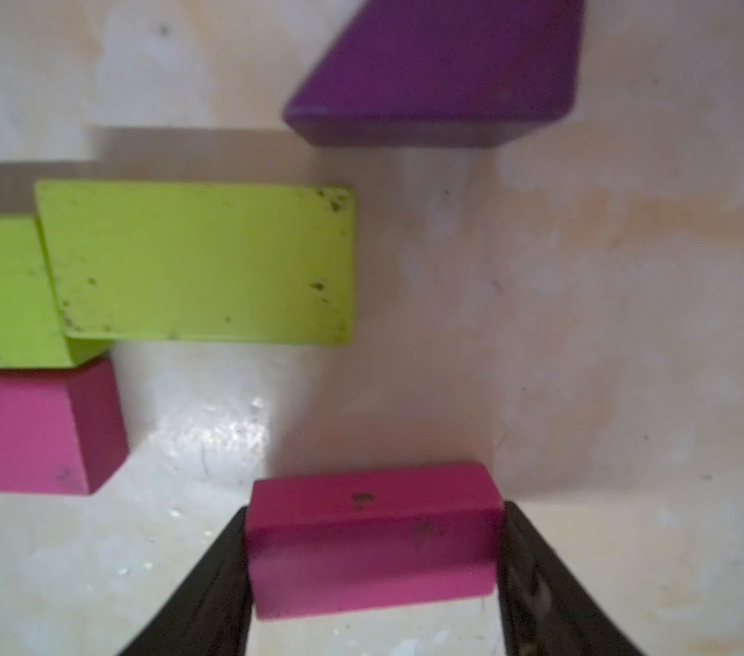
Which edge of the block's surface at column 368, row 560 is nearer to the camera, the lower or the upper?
the upper edge
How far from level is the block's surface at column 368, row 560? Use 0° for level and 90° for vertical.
6°
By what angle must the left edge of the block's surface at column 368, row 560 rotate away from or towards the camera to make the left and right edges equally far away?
turn it 8° away from the camera
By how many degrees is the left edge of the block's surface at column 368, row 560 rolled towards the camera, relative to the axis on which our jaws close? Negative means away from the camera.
5
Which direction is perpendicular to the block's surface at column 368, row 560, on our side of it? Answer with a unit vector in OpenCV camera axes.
x=0.11, y=0.26, z=-0.96
